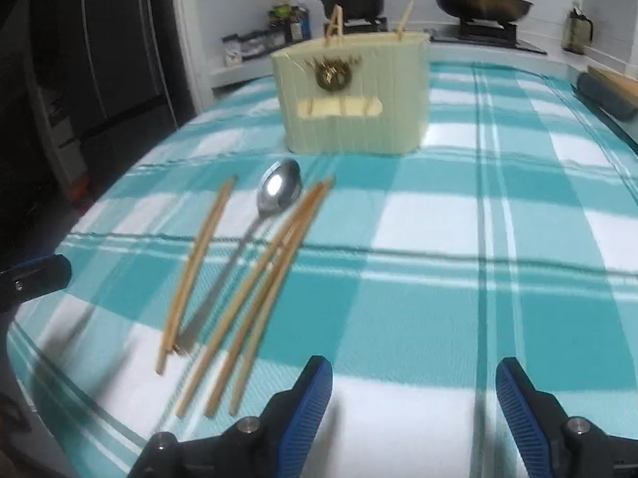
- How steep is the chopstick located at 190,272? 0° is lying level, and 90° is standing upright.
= 1°.
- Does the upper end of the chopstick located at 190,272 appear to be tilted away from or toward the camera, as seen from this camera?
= Away.
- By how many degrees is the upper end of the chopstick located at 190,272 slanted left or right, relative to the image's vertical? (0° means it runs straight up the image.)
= Right by 20°.
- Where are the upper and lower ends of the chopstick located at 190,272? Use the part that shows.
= 234,175 and 160,374
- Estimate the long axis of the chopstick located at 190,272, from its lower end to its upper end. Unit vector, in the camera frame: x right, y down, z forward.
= x=0.02, y=-0.63, z=0.78
